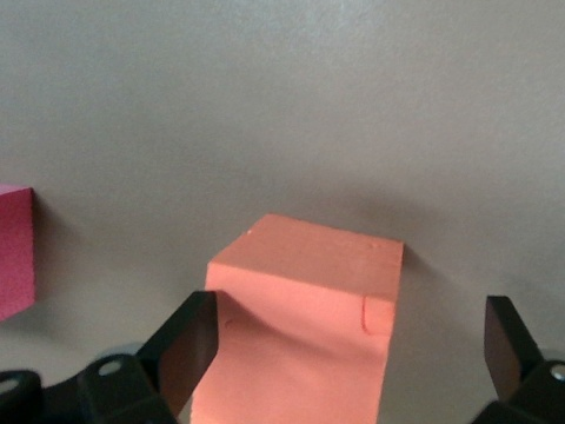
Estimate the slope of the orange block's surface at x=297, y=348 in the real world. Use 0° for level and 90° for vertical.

2 degrees.

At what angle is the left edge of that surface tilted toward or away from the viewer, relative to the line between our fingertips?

5 degrees away from the viewer.

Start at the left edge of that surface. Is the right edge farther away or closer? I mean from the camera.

Closer.

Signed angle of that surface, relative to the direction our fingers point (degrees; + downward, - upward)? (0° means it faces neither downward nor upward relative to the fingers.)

1

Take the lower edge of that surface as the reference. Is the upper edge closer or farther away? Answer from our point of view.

Closer.

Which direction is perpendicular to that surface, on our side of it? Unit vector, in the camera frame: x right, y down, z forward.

[-0.29, 0.24, -0.93]

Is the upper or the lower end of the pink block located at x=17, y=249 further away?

The lower end.

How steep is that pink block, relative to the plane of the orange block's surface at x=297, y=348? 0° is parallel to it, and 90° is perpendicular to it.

2 degrees.

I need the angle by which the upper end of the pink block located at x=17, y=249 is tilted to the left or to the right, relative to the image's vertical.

3 degrees to the left.

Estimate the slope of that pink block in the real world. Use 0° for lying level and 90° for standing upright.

1 degree.

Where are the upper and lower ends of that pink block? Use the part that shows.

x=13, y=184 and x=21, y=315

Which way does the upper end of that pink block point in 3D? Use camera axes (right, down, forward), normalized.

[0.01, -0.96, -0.29]

